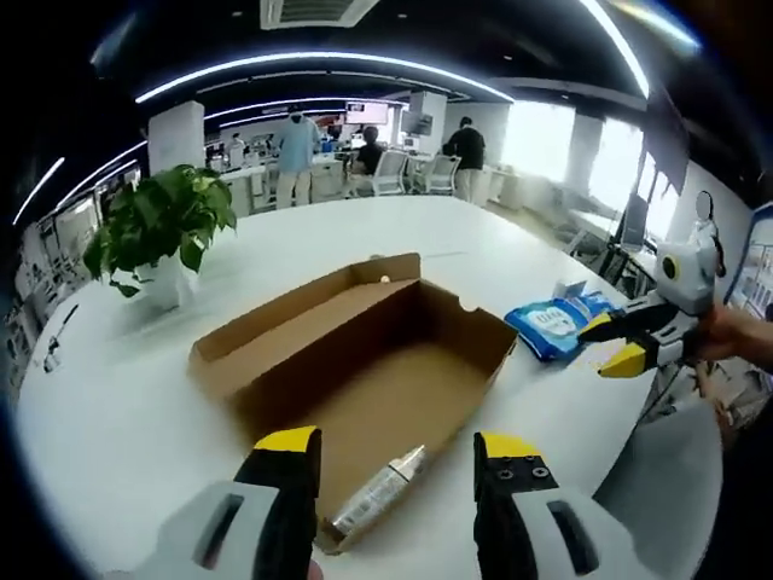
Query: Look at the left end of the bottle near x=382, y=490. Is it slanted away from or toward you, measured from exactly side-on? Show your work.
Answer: Ends: left x=336, y=530; right x=425, y=447
Axis, right to left (right, down, forward): (-0.68, 0.33, -0.65)
Result: toward
